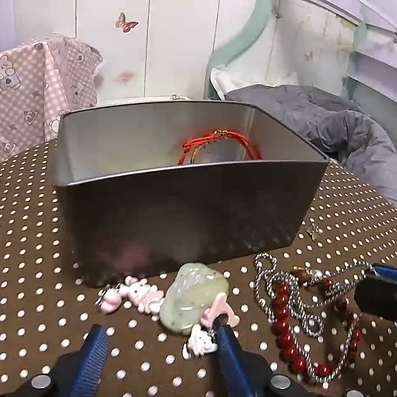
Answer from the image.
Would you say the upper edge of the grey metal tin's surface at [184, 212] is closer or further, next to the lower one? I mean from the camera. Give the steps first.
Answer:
Normal (right, down, forward): x=0.37, y=0.59, z=-0.72
Result: Closer
